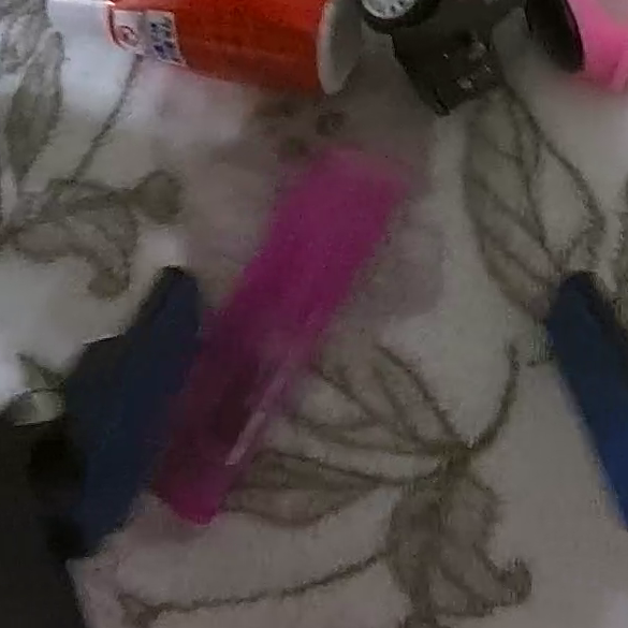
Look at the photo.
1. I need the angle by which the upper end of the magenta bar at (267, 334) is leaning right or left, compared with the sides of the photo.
29° right
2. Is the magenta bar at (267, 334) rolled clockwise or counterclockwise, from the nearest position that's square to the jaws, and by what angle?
32° clockwise
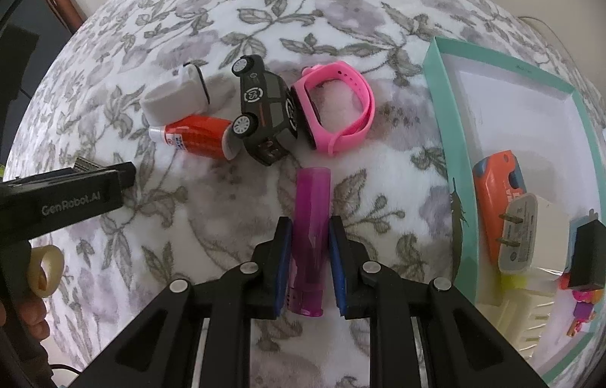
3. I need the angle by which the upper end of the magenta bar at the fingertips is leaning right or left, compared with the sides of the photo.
5° right
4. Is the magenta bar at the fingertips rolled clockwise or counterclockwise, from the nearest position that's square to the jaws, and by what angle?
6° clockwise
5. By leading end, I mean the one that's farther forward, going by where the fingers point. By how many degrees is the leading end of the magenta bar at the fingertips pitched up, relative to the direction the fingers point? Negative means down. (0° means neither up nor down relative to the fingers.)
58
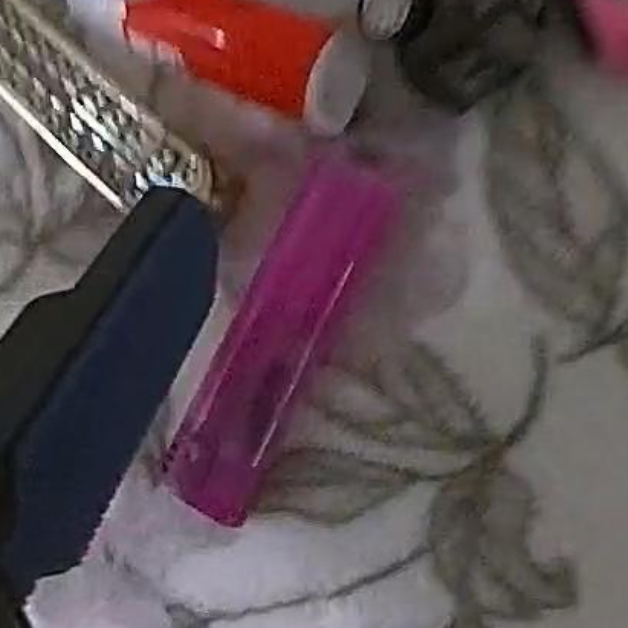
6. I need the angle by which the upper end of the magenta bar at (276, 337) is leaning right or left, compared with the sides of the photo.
26° right
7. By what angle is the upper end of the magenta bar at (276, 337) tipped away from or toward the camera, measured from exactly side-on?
7° toward
